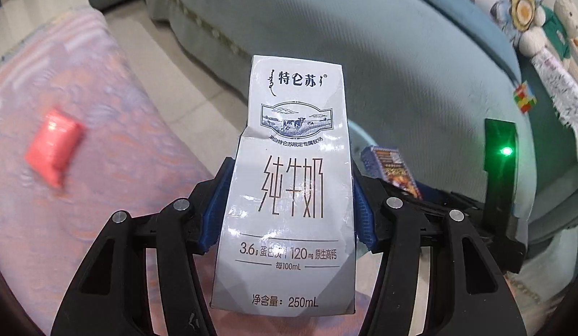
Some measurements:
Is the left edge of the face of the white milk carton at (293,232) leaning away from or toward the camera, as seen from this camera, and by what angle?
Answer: 2 degrees toward the camera
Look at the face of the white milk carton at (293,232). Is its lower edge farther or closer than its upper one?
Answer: closer
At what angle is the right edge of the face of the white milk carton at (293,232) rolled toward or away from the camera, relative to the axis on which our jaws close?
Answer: 1 degree away from the camera
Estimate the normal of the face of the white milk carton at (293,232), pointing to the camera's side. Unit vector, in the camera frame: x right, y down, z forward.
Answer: x=0.02, y=-0.43, z=-0.90
